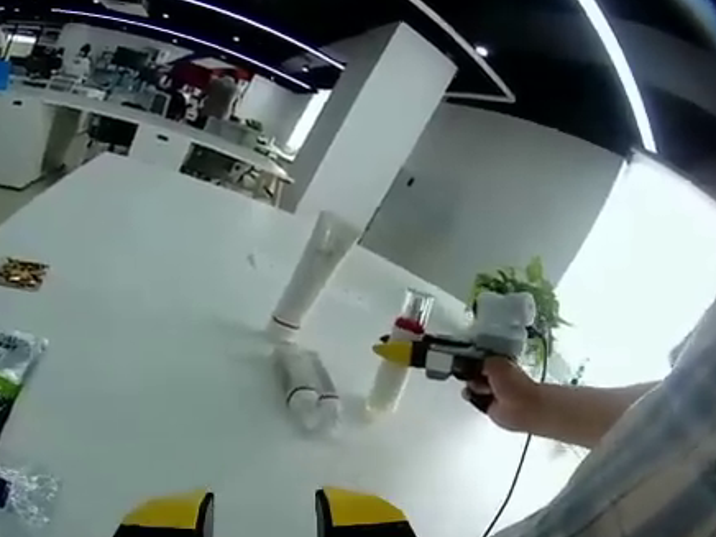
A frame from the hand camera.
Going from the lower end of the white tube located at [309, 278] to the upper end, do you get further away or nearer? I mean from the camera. nearer
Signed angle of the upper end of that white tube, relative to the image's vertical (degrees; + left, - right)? -30
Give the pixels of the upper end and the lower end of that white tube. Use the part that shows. [342, 220] and [275, 337]
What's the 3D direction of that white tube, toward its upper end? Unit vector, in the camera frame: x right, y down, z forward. (0.52, -0.83, -0.20)
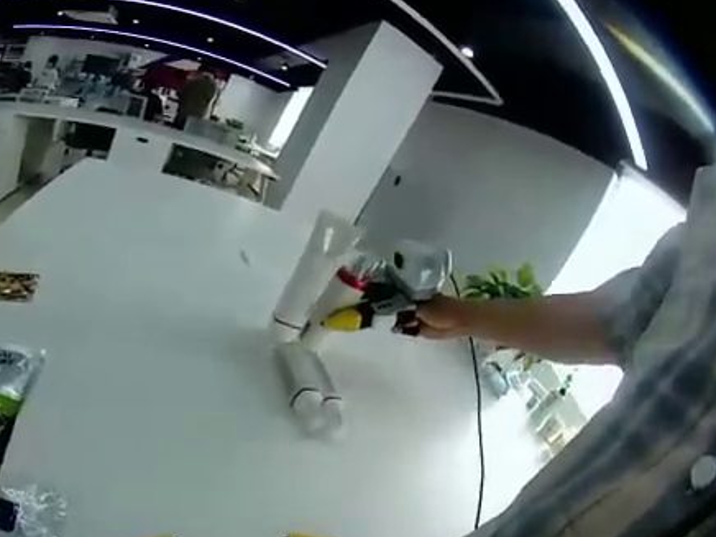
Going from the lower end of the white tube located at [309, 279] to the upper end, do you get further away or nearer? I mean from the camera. nearer
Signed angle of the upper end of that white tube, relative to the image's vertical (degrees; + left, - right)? -29
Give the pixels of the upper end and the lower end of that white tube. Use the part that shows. [342, 218] and [275, 340]
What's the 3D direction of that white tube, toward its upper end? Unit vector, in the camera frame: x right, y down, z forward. (0.51, -0.84, -0.18)
